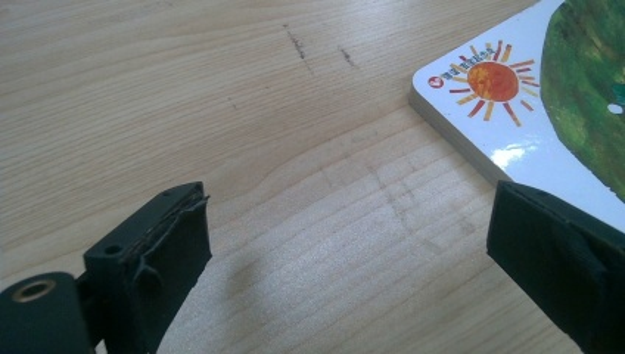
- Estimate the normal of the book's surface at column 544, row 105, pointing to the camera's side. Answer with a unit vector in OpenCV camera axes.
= (-0.04, -0.44, -0.90)
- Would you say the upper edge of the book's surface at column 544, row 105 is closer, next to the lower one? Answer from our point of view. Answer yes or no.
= no
